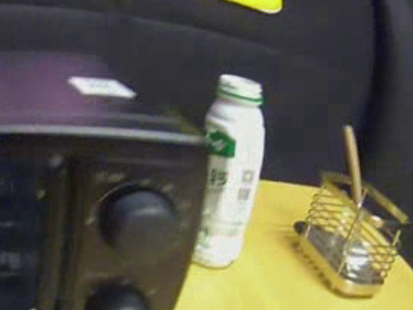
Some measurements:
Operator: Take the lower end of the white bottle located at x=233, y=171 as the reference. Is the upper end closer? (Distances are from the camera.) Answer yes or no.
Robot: yes
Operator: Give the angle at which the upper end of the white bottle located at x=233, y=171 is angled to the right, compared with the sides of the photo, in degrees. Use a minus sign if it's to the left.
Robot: 7
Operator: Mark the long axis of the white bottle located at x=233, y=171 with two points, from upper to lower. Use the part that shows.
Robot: x=239, y=76 and x=215, y=267
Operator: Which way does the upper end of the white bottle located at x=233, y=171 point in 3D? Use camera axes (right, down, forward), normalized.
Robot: [0.14, -0.96, -0.24]
